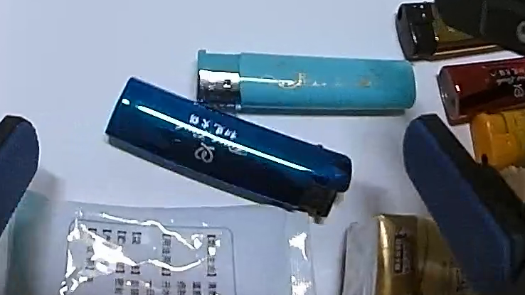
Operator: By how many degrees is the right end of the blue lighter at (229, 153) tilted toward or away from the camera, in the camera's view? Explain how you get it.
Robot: Ends: right (346, 192); left (114, 107)
Axis, left to right (right, down, forward): x=0.94, y=0.34, z=0.09
Result: 2 deg away from the camera
